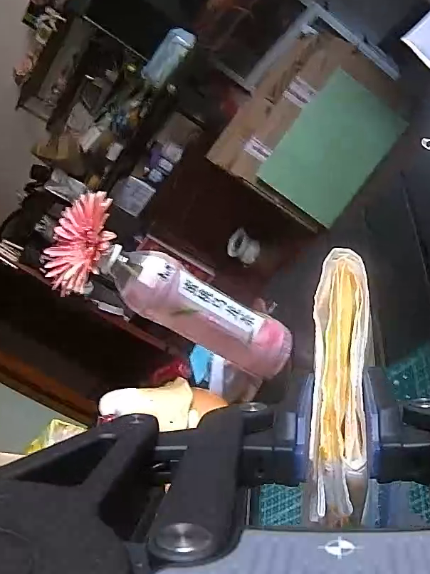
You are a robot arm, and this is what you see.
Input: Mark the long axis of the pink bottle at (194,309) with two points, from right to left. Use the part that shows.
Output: (287,360) and (102,256)
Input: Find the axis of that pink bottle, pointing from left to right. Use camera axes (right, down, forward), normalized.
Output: x=0.84, y=0.48, z=0.27
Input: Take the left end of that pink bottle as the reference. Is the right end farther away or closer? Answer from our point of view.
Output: Farther away.
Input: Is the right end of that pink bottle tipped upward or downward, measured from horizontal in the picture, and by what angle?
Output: 29° downward.
